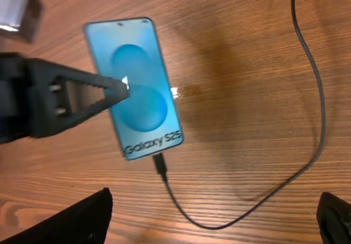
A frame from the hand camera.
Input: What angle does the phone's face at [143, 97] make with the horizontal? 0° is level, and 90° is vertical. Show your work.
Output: Normal (right, down, forward): x=0.06, y=0.05, z=-1.00
Up: x=-0.52, y=0.15, z=-0.84
Result: 36°
